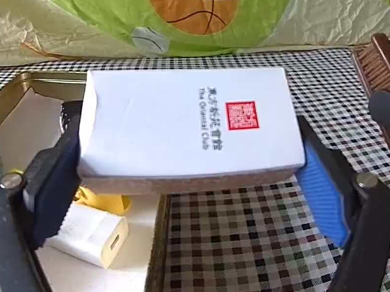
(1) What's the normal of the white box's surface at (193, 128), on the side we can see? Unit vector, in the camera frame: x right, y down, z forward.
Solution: (0.05, -0.28, -0.96)
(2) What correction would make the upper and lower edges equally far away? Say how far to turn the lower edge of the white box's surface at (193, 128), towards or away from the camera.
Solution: Turn it 20 degrees away from the camera.
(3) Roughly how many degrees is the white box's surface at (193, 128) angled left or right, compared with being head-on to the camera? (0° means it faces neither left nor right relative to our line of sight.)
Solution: 2 degrees right.
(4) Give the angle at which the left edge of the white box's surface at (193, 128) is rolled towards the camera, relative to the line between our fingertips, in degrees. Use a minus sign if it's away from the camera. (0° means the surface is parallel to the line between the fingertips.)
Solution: 1
